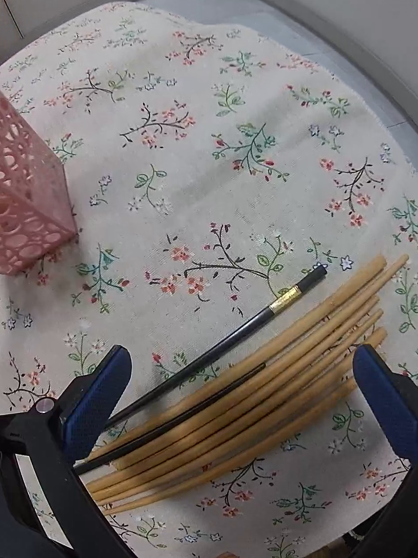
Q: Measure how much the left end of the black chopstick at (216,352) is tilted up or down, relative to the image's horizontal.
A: 35 deg down
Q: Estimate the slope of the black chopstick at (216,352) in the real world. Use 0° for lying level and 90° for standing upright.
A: 0 deg
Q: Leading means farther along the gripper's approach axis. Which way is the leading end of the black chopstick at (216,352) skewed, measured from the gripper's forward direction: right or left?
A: Right
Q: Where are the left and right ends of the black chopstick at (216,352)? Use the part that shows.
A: (102,427) and (325,268)
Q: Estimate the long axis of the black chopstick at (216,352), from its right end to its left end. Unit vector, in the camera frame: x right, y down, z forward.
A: (-0.82, 0.58, -0.05)
